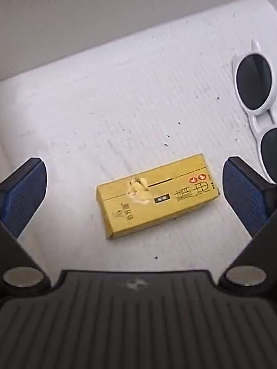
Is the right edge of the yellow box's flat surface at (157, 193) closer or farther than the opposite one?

farther

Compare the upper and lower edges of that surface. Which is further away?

upper

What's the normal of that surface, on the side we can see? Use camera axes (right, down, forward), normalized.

x=0.11, y=-0.23, z=-0.97

